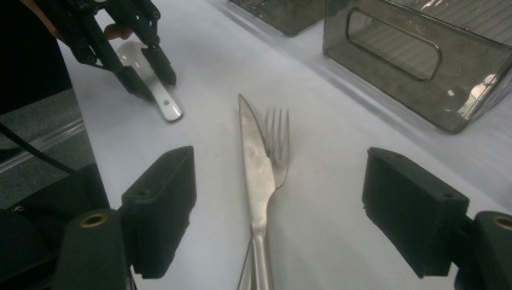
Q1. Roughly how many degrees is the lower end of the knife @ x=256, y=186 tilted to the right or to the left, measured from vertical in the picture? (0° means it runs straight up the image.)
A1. right by 5°

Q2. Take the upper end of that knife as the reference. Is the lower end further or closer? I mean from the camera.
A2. closer

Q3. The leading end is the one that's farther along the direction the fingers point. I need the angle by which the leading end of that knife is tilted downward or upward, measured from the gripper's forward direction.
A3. up by 38°

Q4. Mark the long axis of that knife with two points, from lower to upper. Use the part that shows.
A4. x=266, y=289 and x=248, y=94

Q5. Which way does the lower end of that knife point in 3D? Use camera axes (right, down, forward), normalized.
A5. (0.08, 0.83, -0.56)

